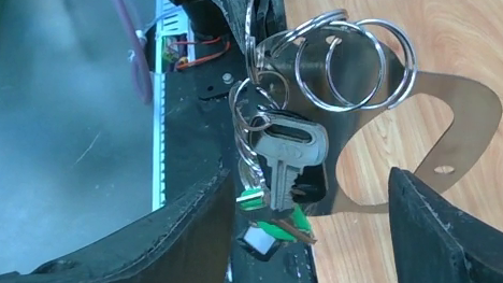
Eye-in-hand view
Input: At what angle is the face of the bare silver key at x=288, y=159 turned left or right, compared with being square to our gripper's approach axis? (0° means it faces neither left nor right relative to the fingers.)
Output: left by 6°
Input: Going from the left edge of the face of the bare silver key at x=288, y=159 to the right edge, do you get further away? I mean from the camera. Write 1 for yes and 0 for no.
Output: 0
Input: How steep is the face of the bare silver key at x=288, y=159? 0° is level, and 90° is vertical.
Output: 71°
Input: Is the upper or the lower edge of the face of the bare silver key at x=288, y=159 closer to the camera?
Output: upper
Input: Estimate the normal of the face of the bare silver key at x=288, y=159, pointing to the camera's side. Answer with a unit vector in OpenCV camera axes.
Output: x=-0.20, y=0.66, z=-0.73
